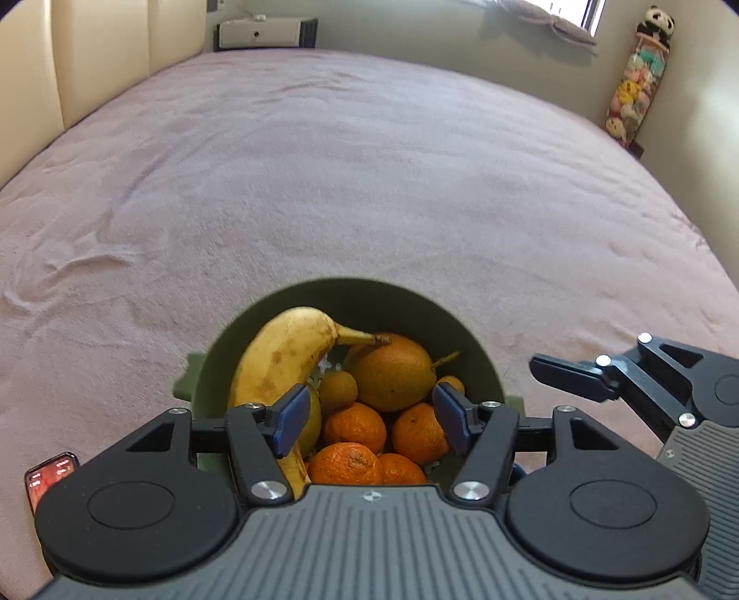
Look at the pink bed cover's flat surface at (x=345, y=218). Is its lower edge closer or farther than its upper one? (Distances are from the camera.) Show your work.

Normal (right, down, forward): x=0.13, y=-0.64, z=-0.76
Result: Closer.

